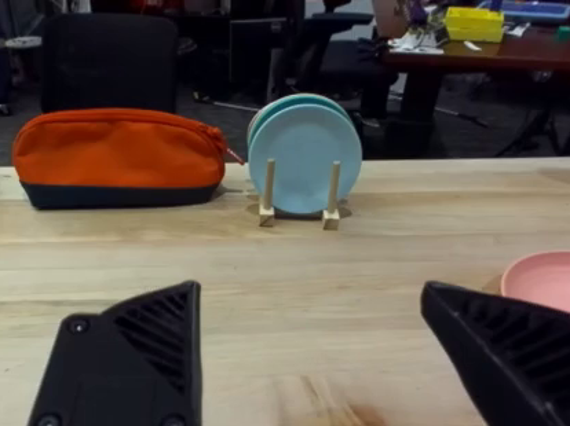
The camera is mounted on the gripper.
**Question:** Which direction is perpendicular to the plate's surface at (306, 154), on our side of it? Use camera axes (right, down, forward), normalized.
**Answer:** x=0.06, y=0.36, z=-0.93

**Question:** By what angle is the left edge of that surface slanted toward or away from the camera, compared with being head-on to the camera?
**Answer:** toward the camera by 6°

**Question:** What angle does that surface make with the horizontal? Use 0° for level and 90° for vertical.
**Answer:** 80°

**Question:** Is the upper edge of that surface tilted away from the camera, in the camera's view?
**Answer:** no

